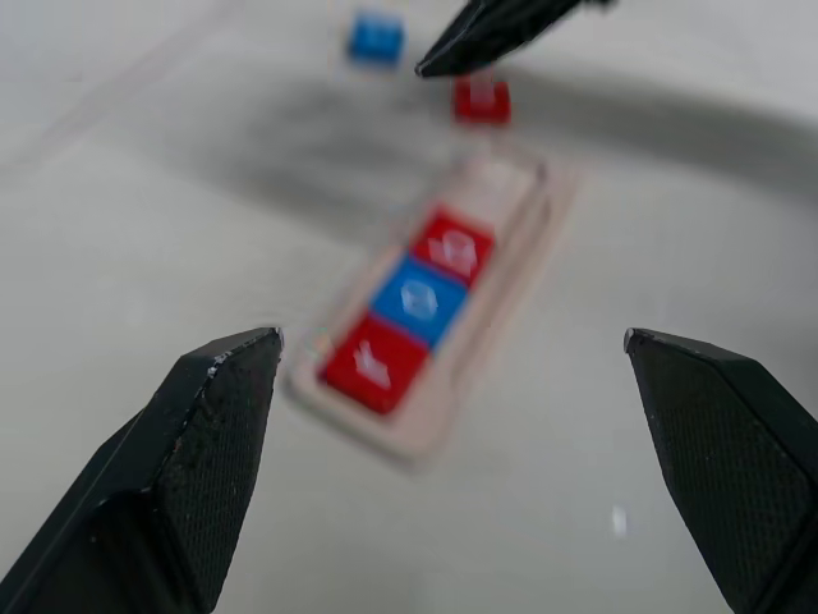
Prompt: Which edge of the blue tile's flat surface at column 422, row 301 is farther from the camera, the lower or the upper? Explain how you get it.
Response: Normal (right, down, forward): x=0.02, y=-0.58, z=-0.81
Result: Upper.

